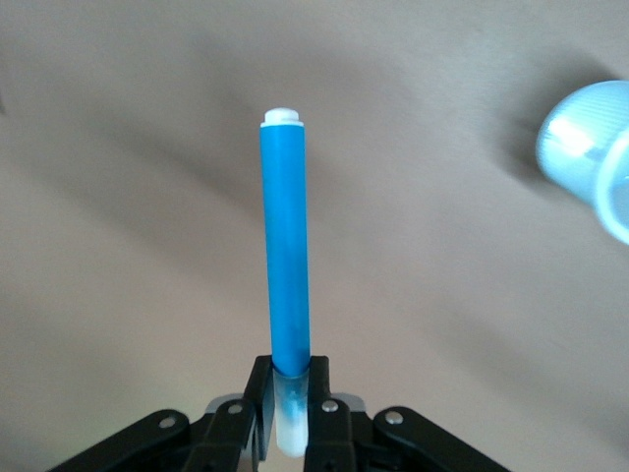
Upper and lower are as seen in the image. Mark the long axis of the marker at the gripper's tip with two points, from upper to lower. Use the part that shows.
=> (282,108) and (293,456)
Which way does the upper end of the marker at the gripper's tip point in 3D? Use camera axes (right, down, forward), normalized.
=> [-0.01, -0.98, -0.20]
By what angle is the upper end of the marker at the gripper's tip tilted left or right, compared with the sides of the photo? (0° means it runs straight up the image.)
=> left by 2°
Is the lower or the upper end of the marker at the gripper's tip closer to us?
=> upper
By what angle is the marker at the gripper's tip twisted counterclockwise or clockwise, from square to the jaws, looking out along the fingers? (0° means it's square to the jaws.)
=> 0°
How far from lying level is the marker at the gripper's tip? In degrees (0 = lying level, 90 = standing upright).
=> 11°
